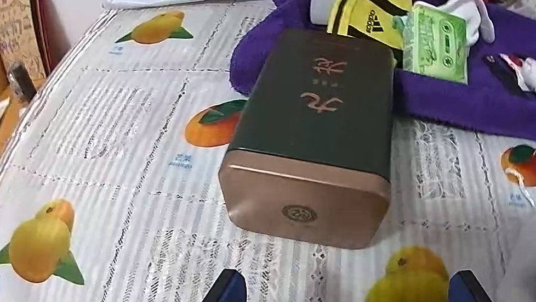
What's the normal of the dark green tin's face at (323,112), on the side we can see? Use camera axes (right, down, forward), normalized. x=-0.04, y=-0.62, z=-0.78
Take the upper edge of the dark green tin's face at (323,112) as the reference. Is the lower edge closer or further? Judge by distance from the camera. Closer.
